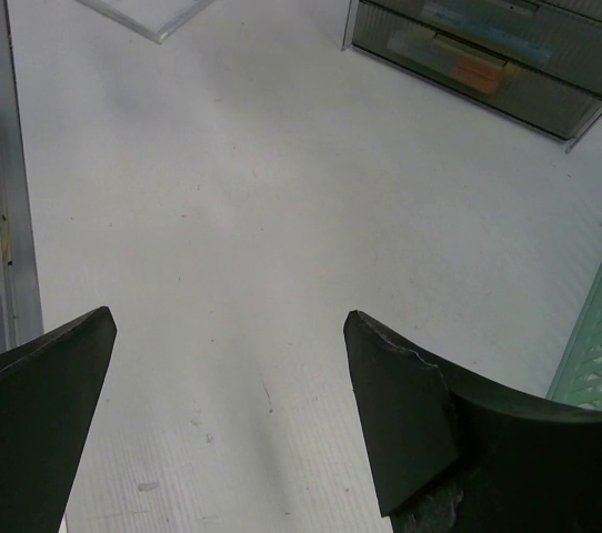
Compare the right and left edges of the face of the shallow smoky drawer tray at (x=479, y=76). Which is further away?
Left
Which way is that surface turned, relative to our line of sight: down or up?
Down
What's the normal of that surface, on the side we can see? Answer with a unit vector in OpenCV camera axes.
x=-0.56, y=0.73, z=-0.39
